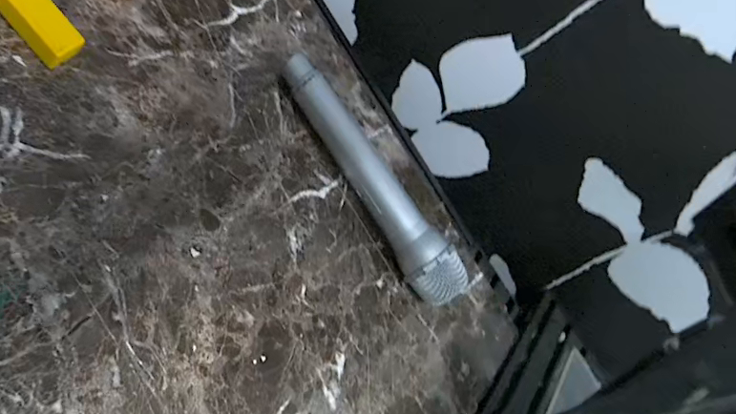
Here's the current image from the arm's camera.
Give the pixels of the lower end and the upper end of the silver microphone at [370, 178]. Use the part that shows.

[452, 300] and [289, 58]

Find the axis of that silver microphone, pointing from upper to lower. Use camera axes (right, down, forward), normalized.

[0.58, 0.82, -0.04]

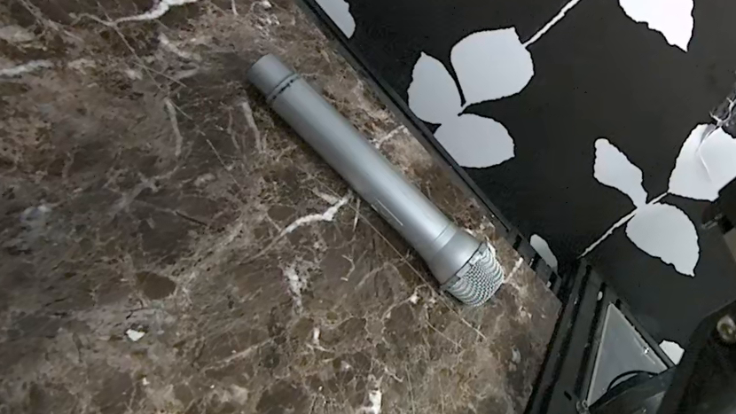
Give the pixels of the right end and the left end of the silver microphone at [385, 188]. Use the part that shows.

[493, 294] and [256, 61]

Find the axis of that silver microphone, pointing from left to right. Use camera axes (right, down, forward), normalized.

[0.70, 0.71, -0.08]

